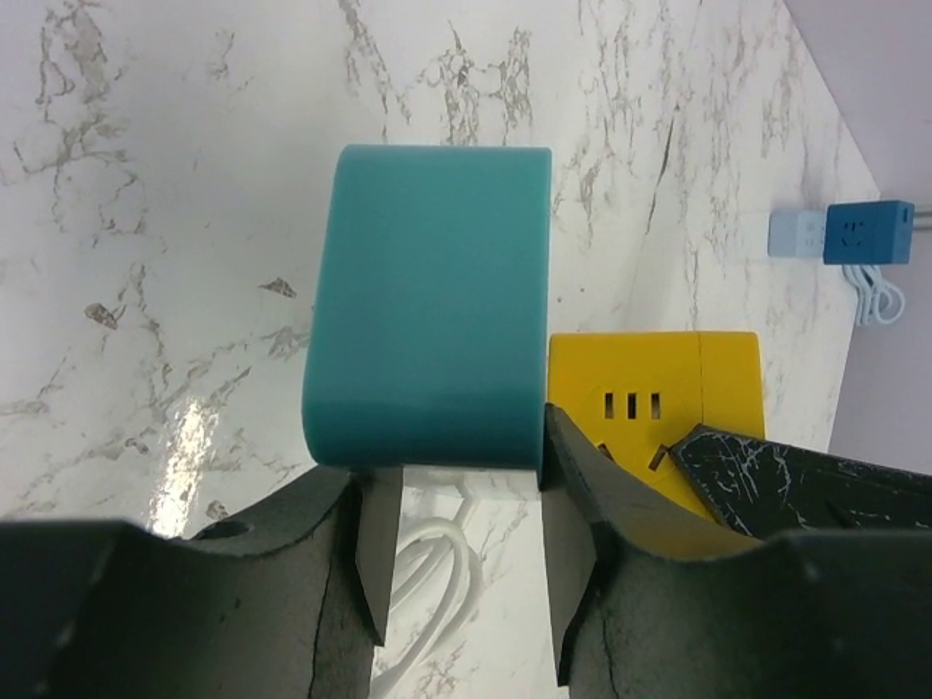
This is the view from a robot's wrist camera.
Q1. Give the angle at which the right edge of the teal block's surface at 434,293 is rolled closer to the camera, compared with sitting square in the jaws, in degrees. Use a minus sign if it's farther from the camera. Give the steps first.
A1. Normal (right, down, forward): [-0.04, -0.29, -0.96]
Line between the fingertips: [1.00, -0.01, -0.02]
Result: 1

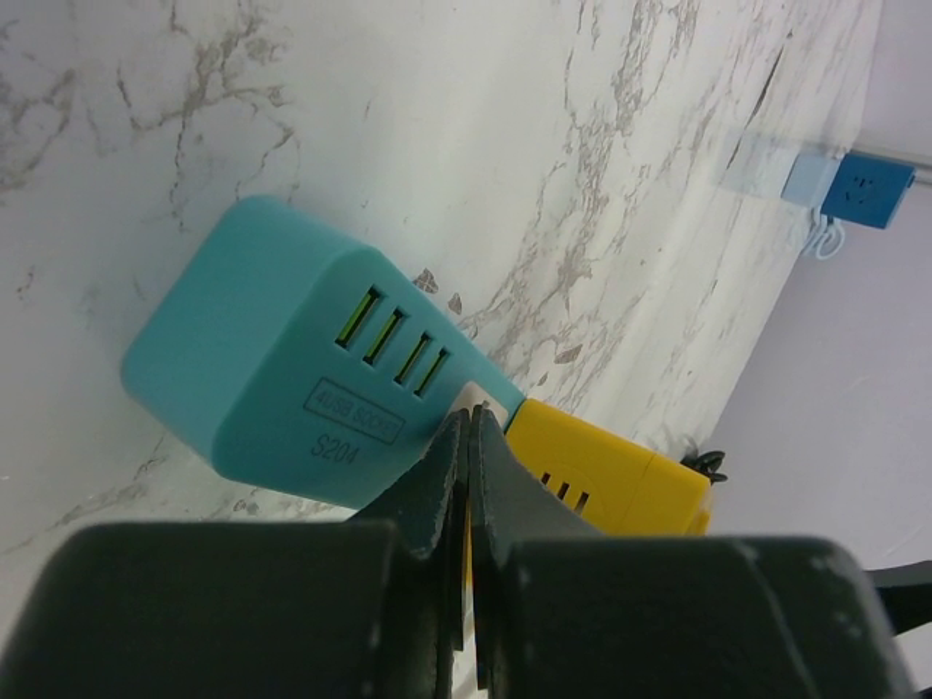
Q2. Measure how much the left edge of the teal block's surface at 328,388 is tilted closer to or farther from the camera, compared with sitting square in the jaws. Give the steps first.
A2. Normal (right, down, forward): [0.77, 0.38, -0.51]
Line between the fingertips: [1.00, -0.01, -0.02]
Result: 51 degrees closer to the camera.

